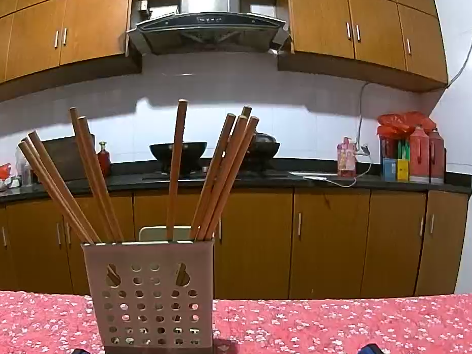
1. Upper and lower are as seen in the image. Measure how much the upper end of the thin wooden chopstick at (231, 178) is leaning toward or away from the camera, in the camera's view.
24 deg toward the camera
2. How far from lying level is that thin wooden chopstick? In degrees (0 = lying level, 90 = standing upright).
62 deg
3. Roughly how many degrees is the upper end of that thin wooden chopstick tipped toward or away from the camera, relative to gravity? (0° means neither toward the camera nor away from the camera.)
21 deg toward the camera
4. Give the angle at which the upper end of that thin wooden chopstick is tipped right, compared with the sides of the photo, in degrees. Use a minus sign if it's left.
22
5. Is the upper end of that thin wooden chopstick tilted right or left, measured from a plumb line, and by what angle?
20 deg right
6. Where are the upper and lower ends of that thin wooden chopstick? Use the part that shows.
(255, 117) and (207, 239)
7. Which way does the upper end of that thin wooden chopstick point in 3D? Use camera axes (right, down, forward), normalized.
(0.34, -0.86, -0.38)
